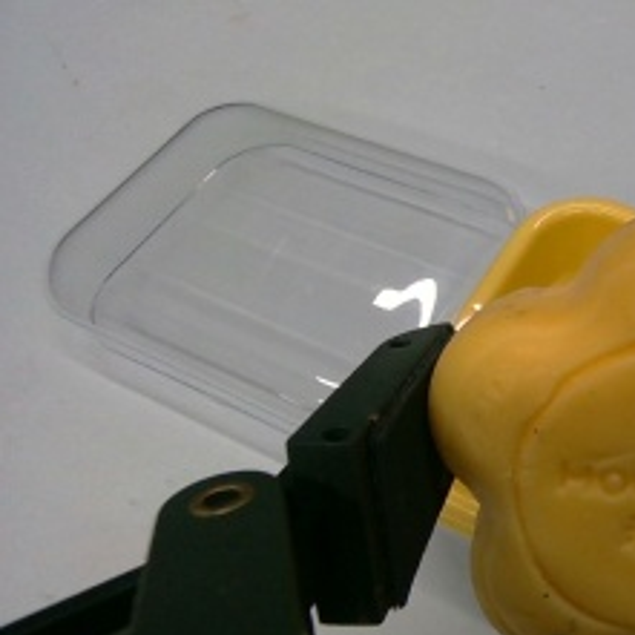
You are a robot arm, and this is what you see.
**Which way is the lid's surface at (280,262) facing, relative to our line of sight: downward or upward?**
Up.

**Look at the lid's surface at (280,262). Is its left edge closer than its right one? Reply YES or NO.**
NO

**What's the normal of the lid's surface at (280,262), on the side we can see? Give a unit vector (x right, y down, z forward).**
x=-0.39, y=-0.52, z=-0.76

